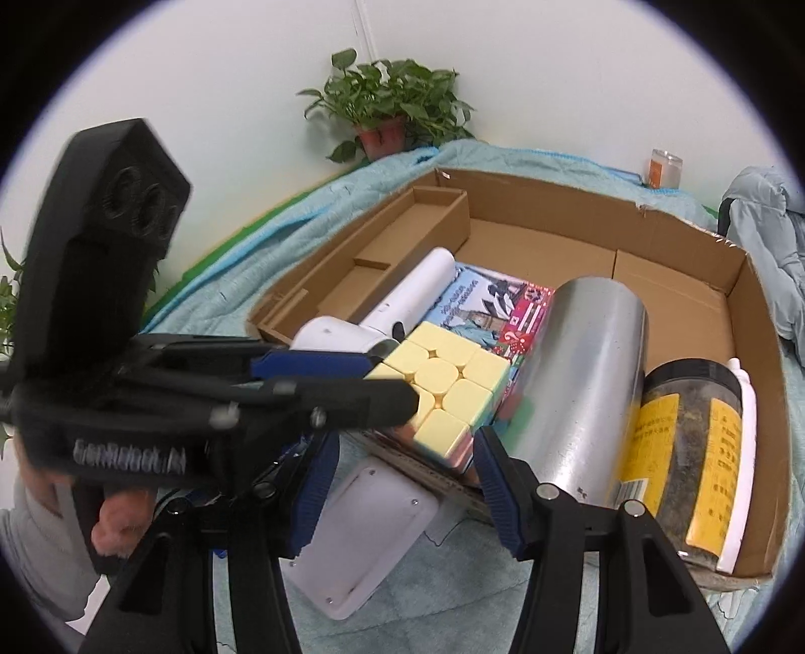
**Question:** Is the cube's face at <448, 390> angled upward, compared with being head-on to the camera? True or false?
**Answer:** True

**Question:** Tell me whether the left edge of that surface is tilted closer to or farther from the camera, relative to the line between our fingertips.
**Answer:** Farther

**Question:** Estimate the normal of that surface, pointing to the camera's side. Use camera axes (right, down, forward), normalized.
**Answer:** (-0.21, -0.67, -0.71)

